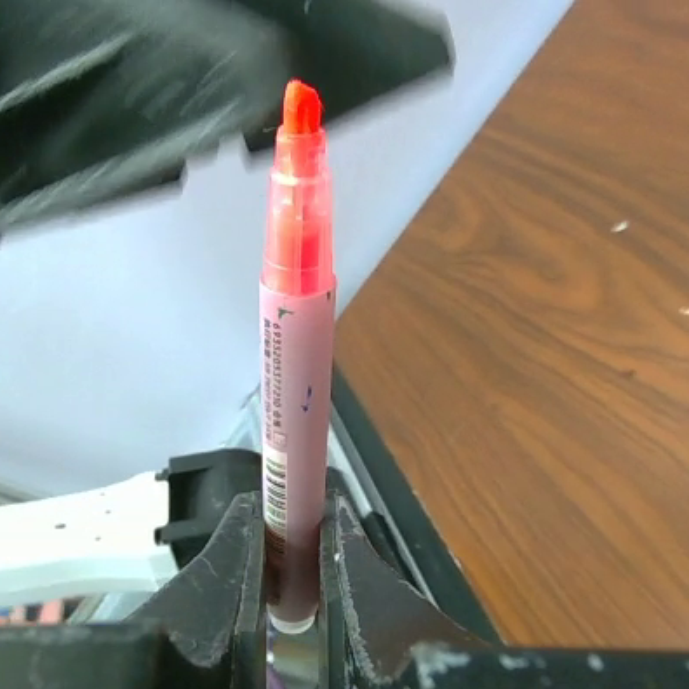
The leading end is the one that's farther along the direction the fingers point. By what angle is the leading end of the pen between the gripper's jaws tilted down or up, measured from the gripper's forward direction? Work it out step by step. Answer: Ends: upper <304, 81>; lower <289, 632>
Axis, lower to upper (right, down, forward): [0.06, -0.88, -0.47]
Fingers: [-0.04, -0.69, 0.73]
Result: 75 deg up
